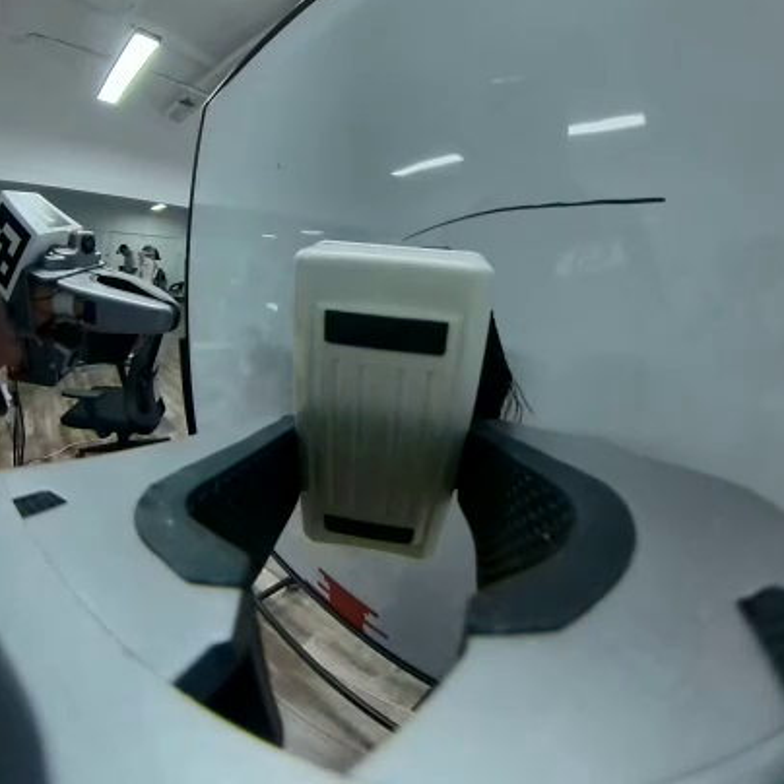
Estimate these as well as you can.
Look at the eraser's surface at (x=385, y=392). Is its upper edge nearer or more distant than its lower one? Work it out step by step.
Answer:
Normal (right, down, forward): [-0.10, 0.48, -0.87]
Result: Nearer.
